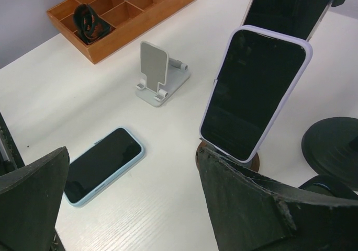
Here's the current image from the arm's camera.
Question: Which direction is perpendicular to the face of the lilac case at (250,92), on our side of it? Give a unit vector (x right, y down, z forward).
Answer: [-0.59, 0.39, -0.71]

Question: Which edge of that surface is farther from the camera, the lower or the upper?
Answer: The lower edge

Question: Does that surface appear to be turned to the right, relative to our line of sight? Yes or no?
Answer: No

